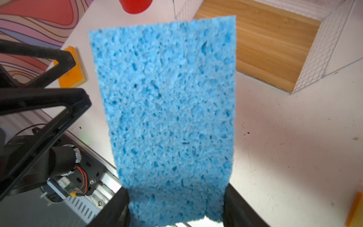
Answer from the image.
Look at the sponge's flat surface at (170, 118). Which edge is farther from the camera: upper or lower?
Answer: Lower.
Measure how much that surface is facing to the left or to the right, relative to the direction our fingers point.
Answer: 1° right.
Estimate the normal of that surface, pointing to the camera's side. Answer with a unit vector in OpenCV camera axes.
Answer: x=0.09, y=0.24, z=-0.97
